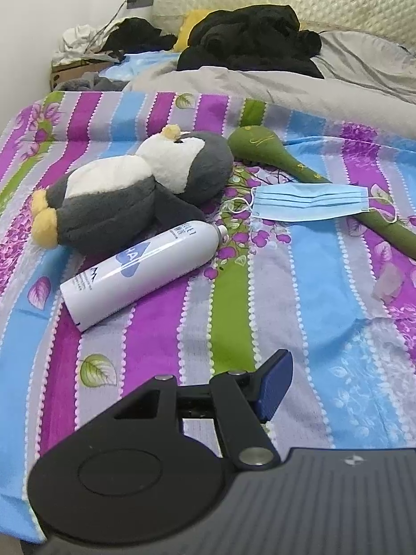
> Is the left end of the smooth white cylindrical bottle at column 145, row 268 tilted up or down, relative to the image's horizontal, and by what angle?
down by 27°
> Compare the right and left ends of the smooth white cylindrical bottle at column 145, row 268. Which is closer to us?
the left end
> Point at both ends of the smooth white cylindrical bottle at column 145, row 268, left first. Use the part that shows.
column 68, row 311 and column 225, row 229
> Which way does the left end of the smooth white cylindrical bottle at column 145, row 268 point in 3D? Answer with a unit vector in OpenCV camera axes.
(-0.83, 0.43, -0.36)
